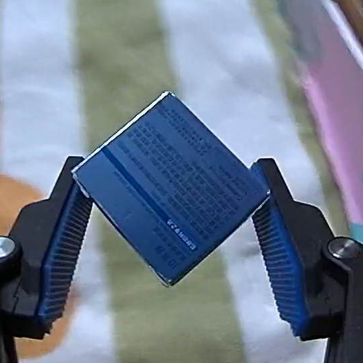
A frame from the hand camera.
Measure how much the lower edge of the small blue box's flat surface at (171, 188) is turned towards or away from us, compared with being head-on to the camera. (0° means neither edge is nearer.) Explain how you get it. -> Normal (right, down, forward): (0.02, -0.14, -0.99)
Result: Towards us by 7°
